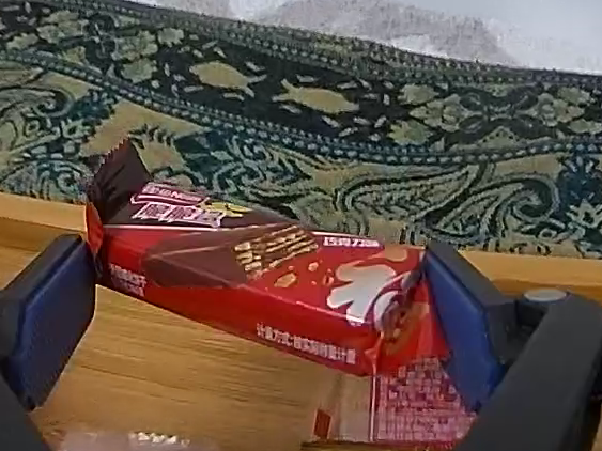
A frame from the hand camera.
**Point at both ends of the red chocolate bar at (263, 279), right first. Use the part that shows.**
(449, 339) and (80, 210)

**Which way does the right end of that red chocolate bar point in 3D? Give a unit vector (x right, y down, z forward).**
(0.90, 0.28, -0.34)

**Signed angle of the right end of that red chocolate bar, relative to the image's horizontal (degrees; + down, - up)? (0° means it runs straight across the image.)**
19

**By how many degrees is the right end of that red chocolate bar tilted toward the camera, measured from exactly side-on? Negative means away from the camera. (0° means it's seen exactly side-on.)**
22

